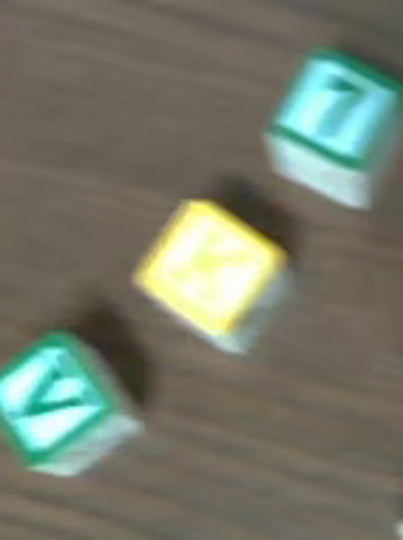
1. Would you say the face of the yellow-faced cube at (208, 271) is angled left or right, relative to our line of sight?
Left
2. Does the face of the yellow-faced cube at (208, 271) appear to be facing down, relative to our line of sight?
No
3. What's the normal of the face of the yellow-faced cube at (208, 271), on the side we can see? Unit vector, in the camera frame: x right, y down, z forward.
(-0.20, -0.26, -0.94)
